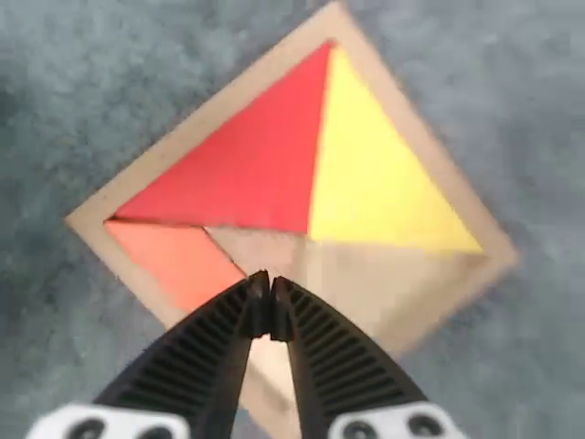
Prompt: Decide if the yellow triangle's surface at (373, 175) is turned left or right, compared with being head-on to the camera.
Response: Right.

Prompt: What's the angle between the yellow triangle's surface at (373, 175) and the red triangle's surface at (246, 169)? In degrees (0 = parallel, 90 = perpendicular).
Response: 2°.

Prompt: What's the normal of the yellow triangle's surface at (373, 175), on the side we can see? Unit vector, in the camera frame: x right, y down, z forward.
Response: (0.10, 0.16, -0.98)

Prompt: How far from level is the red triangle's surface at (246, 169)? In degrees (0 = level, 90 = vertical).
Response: 0°.

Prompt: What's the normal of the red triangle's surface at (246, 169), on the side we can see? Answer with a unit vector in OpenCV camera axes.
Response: (0.06, 0.14, -0.99)

